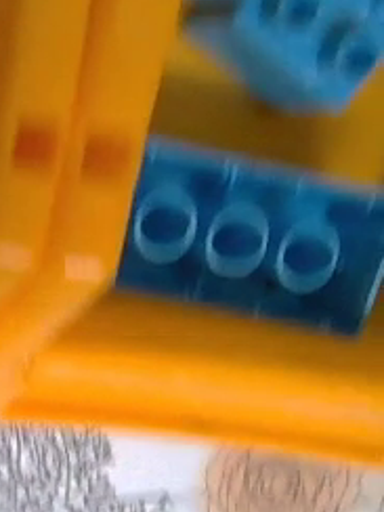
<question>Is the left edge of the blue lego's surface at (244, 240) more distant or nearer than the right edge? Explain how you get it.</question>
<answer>Normal (right, down, forward): x=0.52, y=0.12, z=-0.85
Result: nearer</answer>
